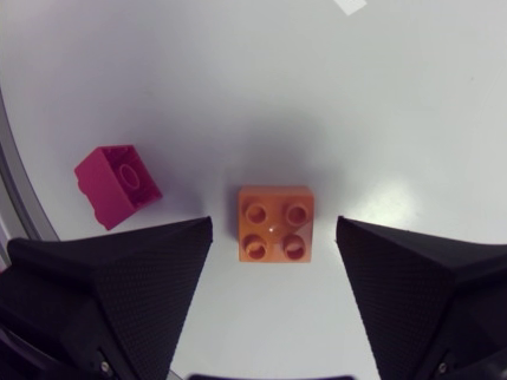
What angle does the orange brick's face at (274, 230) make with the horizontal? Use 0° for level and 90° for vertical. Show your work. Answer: Normal (right, down, forward): [-0.06, 0.15, -0.99]
Up: [-0.06, 0.20, -0.98]
Result: 3°
